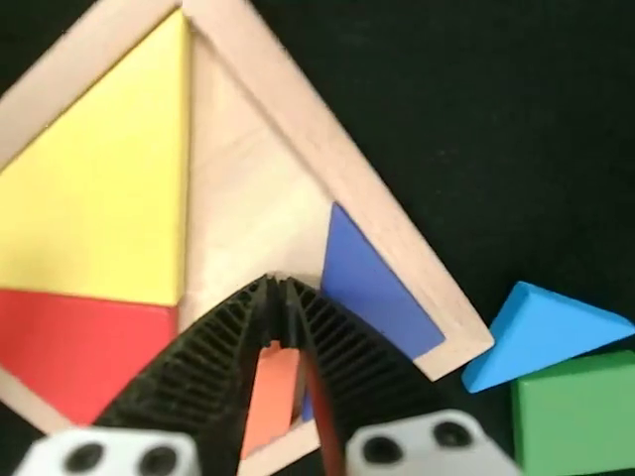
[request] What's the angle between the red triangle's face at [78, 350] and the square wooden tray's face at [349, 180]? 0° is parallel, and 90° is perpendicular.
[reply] 1°.
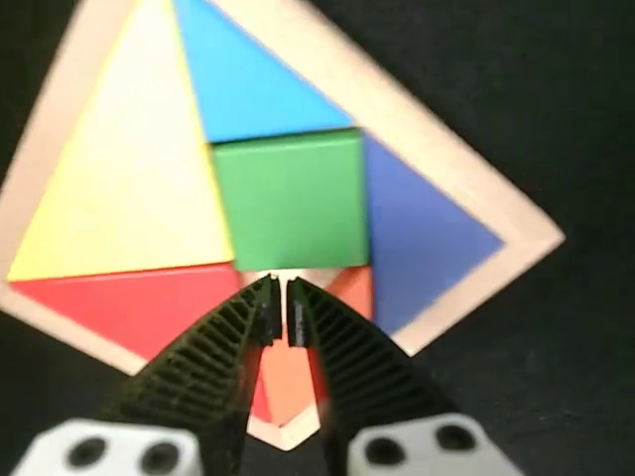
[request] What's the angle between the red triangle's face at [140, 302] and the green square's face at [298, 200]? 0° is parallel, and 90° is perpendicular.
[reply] 2°.
